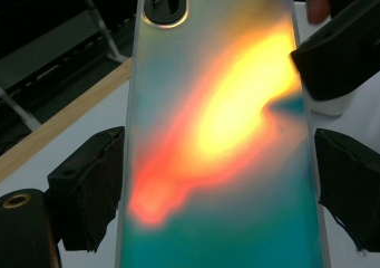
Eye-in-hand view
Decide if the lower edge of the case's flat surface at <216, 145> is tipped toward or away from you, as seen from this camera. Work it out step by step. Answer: Normal (right, down, forward): [-0.01, -0.29, -0.96]
Result: toward
